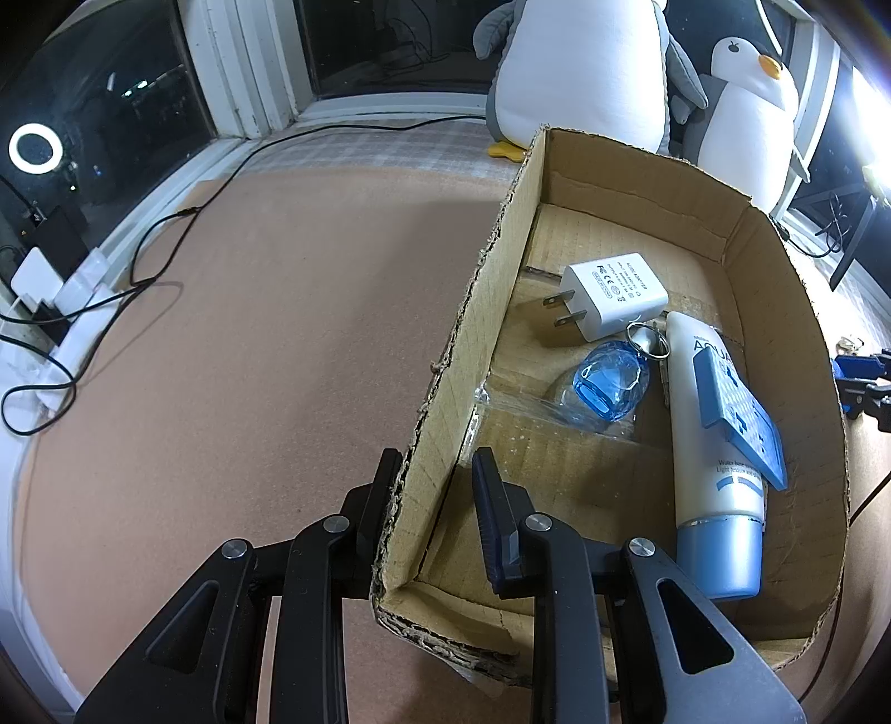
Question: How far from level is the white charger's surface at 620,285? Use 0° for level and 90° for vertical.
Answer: 5°

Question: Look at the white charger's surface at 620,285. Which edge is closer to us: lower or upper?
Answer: lower

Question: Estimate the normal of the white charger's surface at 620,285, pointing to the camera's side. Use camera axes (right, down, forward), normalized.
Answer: [-0.04, -0.44, -0.90]

